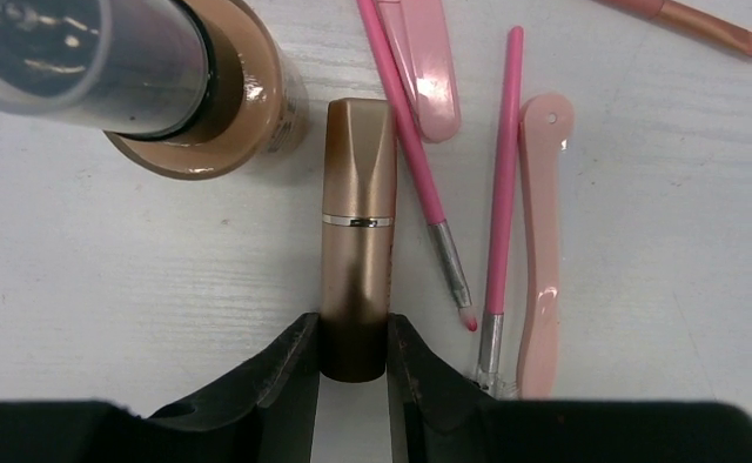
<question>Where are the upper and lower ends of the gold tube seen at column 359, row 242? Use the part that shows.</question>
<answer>column 370, row 99 and column 348, row 381</answer>
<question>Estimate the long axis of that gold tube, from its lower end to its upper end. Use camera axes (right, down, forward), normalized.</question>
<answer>x=0.08, y=-0.98, z=-0.17</answer>
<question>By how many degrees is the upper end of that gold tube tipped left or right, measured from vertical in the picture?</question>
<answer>4° right.</answer>
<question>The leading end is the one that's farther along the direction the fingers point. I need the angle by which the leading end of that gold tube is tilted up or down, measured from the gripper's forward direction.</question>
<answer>55° up.</answer>
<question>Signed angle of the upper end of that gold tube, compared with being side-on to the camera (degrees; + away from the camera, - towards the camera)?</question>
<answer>-13</answer>
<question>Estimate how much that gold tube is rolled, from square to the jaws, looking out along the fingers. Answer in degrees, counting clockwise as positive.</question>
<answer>6</answer>
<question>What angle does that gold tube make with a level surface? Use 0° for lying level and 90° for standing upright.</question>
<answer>2°.</answer>
